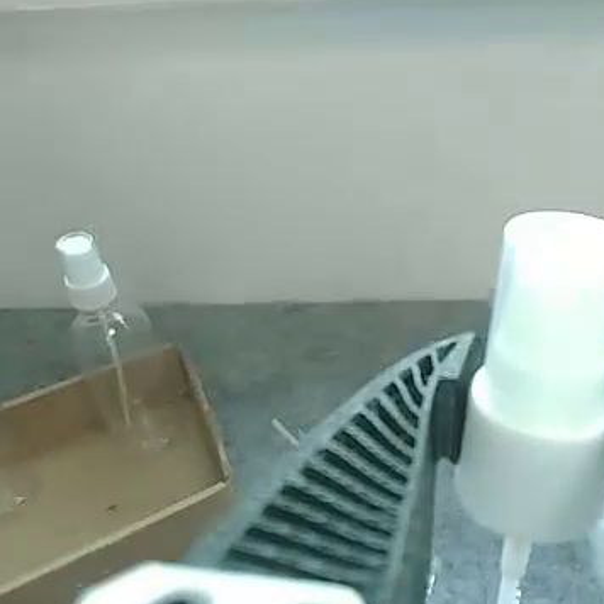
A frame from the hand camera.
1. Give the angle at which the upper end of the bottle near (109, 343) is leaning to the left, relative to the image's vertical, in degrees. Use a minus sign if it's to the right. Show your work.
Ends: upper (77, 231); lower (141, 455)
Result: 16
